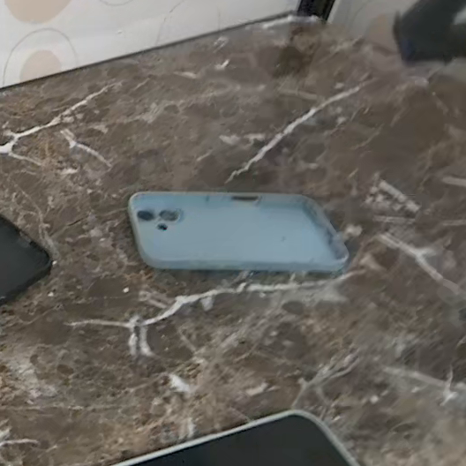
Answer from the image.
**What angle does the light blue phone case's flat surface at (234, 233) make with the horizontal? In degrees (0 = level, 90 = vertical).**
1 degree

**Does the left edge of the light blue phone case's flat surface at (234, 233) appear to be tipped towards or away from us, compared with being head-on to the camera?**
towards us

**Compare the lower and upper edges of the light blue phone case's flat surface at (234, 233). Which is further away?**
the upper edge

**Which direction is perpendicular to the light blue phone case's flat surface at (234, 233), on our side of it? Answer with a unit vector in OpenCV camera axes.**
(0.27, -0.75, -0.61)

